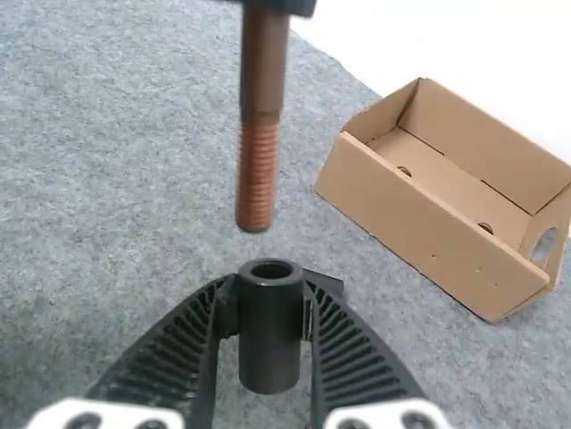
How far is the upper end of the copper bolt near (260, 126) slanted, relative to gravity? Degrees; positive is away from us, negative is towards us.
5

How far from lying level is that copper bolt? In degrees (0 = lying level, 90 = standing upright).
77 degrees

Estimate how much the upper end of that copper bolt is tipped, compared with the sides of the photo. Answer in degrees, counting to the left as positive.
-3

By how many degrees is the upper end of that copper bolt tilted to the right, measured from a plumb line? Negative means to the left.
-12

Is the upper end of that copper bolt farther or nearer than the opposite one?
nearer

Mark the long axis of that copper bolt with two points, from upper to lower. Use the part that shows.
(266, 7) and (255, 232)

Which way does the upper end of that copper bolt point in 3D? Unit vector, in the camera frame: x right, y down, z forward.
x=0.09, y=-0.73, z=-0.68

